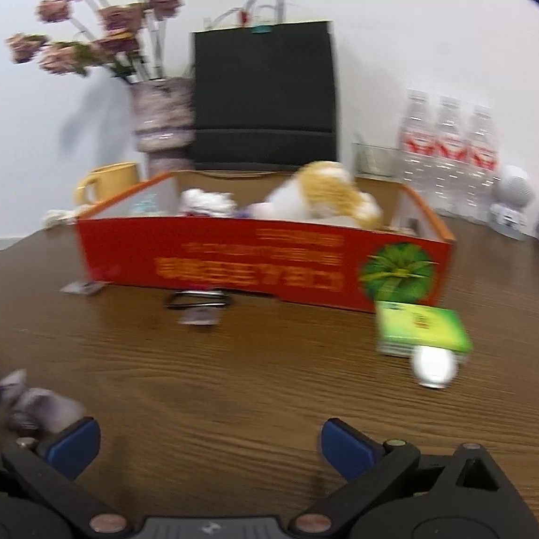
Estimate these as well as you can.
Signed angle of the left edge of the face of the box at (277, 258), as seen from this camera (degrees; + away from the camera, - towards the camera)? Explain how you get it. Normal (right, down, forward): [-0.19, 0.46, -0.87]
Result: 11
